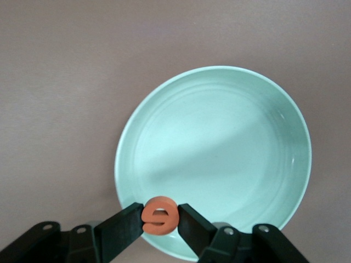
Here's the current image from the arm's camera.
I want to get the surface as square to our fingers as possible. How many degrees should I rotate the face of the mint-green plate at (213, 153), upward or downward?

Turn it 2 deg up

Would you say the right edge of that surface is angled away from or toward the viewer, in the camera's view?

Away

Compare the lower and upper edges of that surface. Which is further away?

Lower

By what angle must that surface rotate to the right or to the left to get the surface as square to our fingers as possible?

Turn it 7 deg left

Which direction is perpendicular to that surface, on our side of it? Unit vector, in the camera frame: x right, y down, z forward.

[0.13, 0.15, -0.98]

